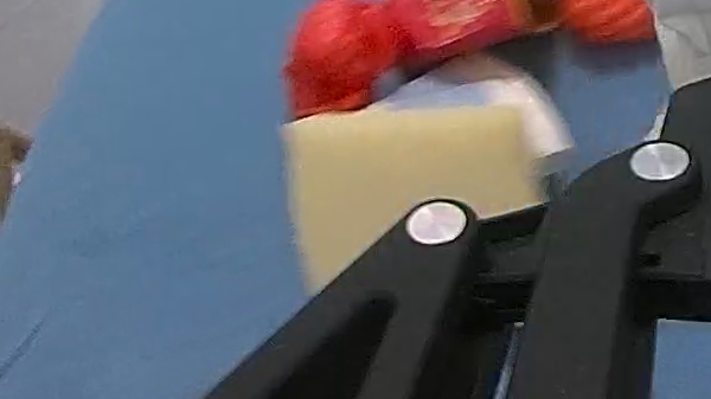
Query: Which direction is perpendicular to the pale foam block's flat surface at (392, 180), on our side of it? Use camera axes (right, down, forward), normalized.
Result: (-0.28, 0.19, -0.94)
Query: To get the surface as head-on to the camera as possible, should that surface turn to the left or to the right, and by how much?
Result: Turn it right by 14°
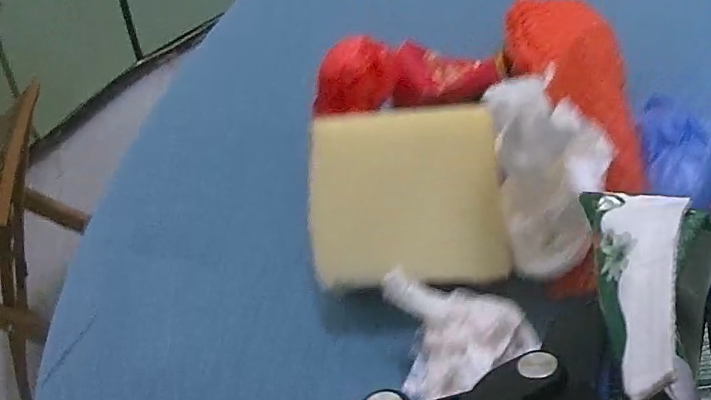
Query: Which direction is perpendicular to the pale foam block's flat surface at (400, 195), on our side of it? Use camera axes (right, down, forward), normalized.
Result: (-0.22, 0.06, -0.97)
